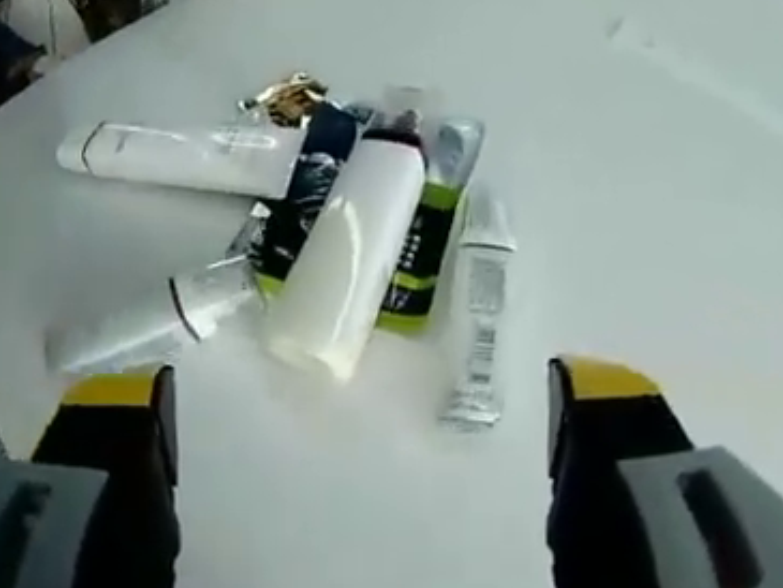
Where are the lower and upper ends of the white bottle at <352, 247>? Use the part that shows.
<306, 368> and <397, 125>

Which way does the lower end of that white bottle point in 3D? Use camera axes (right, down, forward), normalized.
(-0.26, 0.88, -0.41)

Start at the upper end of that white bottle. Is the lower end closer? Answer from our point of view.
Yes

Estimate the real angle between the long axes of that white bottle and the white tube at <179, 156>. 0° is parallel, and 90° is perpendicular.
77 degrees

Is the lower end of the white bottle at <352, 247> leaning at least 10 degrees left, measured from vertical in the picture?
Yes

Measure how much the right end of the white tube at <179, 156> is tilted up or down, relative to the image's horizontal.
4 degrees down

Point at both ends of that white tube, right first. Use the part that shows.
<302, 164> and <58, 148>

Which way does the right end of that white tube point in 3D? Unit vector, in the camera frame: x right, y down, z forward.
(1.00, 0.06, 0.06)

